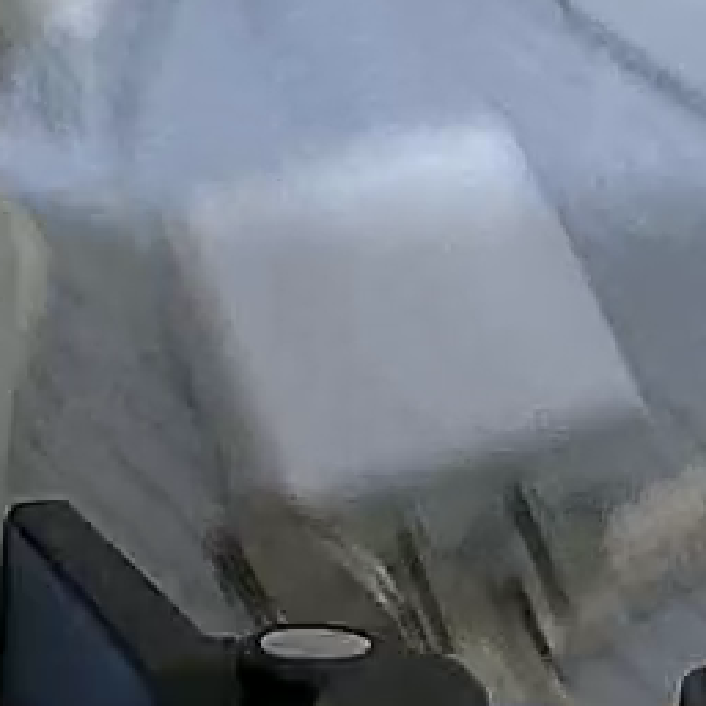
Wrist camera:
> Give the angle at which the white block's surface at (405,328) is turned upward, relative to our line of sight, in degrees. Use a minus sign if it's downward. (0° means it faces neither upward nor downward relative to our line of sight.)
36
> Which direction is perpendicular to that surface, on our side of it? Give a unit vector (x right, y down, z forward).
[0.06, -0.57, -0.82]
